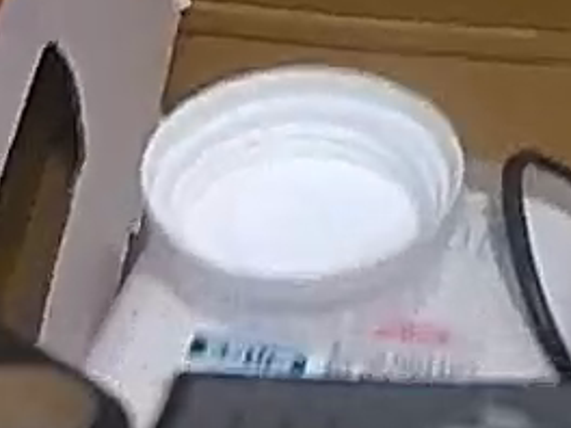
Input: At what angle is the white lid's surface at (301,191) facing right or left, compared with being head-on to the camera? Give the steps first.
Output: Normal (right, down, forward): [-0.04, -0.68, -0.73]
Result: 3° left
